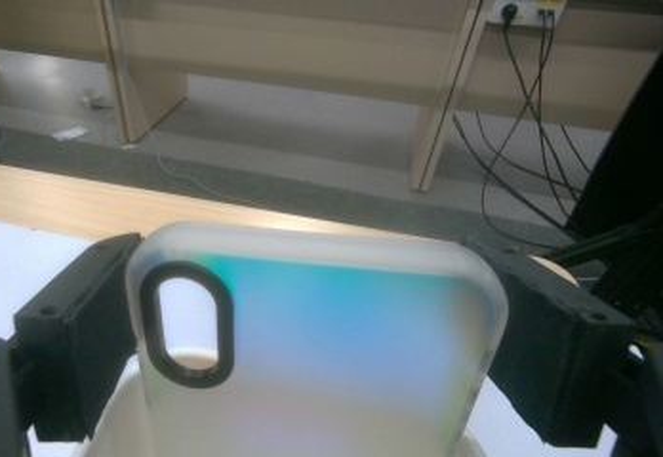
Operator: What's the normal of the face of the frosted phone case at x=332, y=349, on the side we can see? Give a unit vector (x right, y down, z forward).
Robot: [0.06, 0.40, -0.91]
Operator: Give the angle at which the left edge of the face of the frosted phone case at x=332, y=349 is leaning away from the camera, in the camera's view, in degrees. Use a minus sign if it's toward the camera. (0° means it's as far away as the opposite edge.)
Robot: -4
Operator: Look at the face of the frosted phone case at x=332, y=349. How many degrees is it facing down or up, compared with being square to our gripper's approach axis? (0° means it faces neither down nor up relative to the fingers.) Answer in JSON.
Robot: {"direction": "down", "degrees": 6}
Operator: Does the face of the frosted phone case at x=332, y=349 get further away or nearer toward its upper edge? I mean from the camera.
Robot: nearer
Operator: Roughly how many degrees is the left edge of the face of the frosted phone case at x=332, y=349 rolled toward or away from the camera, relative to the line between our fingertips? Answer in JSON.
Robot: {"direction": "away", "degrees": 6}
